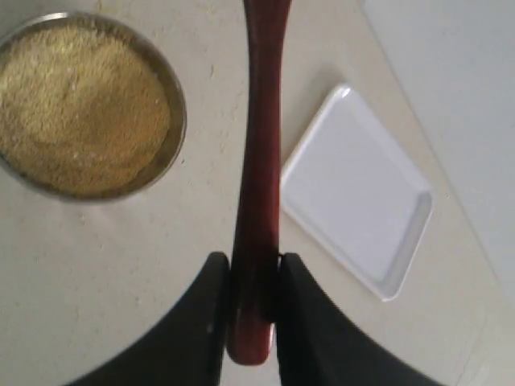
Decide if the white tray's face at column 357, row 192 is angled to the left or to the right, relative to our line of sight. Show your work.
Normal (right, down, forward): [0.58, 0.00, -0.81]
Result: To the right

